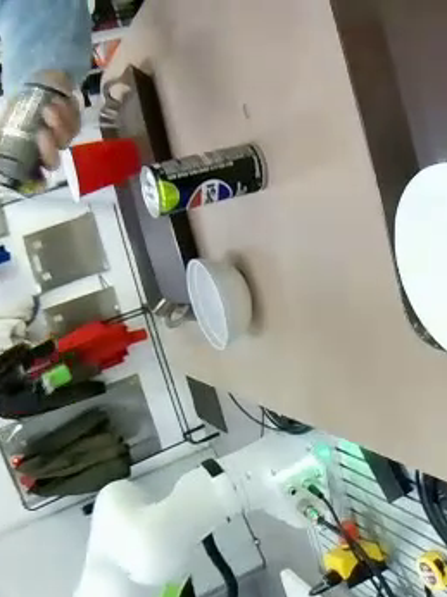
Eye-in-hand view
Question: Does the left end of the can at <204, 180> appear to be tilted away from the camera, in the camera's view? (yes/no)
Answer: No

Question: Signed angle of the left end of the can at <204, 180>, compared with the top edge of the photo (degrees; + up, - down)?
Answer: -13

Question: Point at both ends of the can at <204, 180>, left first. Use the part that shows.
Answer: <142, 194> and <266, 166>

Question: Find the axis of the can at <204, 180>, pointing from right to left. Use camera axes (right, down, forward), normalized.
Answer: [-0.90, 0.27, -0.33]

